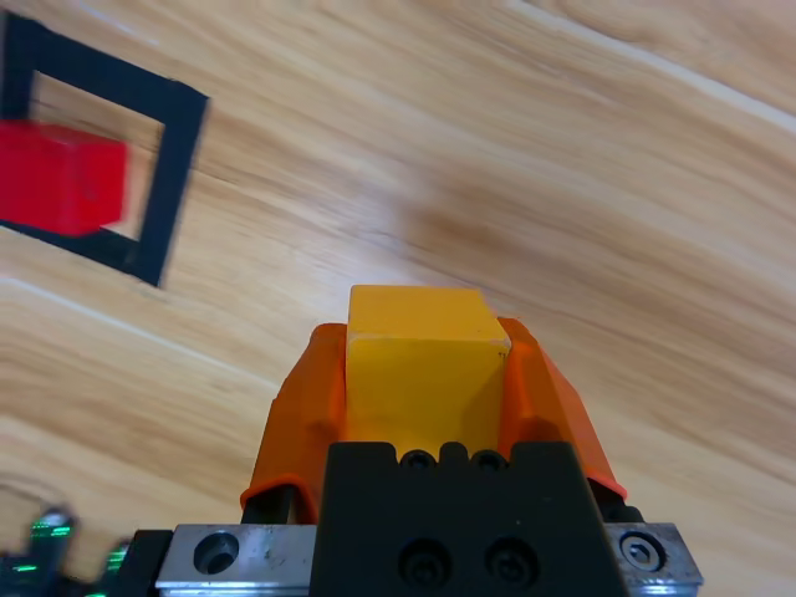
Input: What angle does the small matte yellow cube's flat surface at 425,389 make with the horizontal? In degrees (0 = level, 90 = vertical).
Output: 7 degrees
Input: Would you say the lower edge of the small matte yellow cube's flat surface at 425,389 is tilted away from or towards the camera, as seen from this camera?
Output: Away
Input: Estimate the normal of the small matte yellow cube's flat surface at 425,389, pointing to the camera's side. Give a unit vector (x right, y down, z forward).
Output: x=0.04, y=0.33, z=-0.94
